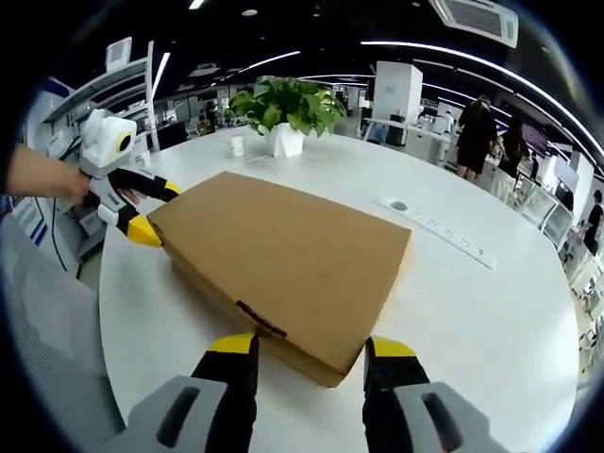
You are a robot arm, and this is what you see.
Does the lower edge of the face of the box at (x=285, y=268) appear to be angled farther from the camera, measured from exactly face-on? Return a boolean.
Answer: False
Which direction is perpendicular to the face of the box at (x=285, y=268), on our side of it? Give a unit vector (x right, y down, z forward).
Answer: x=-0.06, y=-0.80, z=-0.60
